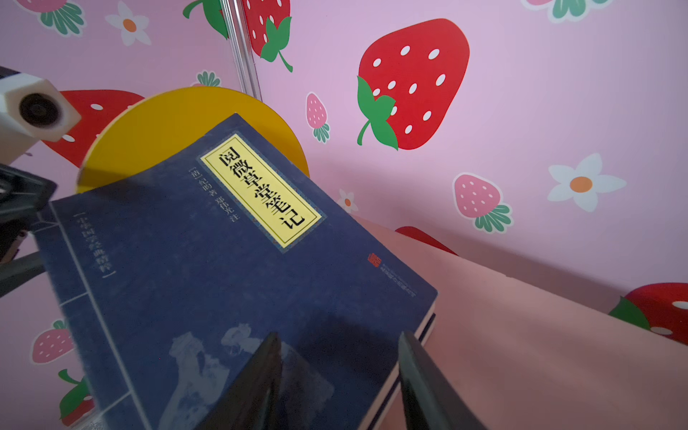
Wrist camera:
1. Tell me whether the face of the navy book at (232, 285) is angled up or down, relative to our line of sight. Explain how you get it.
Normal (right, down, forward): (0.08, -0.63, -0.77)
Result: Up.
